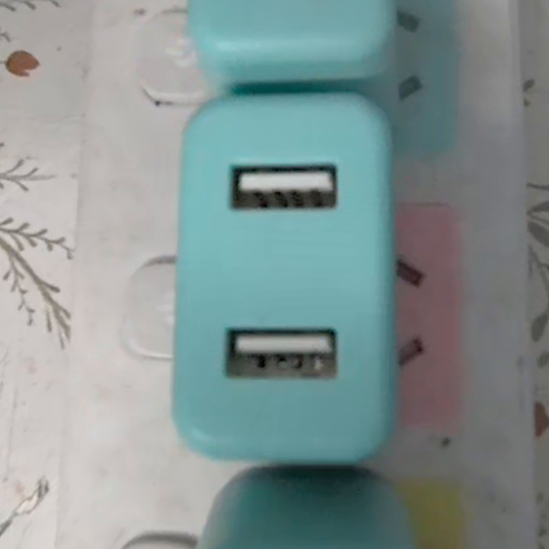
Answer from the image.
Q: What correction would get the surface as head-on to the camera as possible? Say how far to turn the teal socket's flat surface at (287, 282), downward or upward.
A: Turn it downward by 7 deg
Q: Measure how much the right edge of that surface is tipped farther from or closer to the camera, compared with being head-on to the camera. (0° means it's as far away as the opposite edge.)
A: Closer to the camera by 6 deg
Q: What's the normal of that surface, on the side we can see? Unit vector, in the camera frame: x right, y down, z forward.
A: x=-0.12, y=-0.12, z=-0.99
